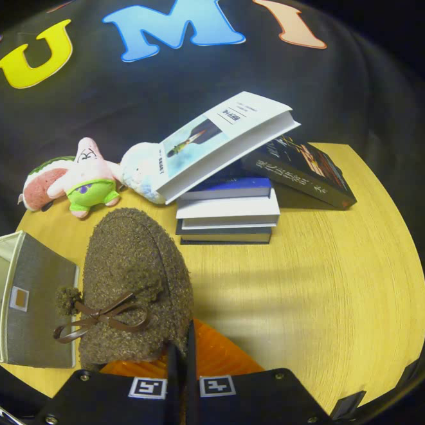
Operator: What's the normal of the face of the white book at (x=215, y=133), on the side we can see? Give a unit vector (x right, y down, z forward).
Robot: x=-0.53, y=-0.51, z=-0.68
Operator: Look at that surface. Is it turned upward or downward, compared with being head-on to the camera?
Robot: up
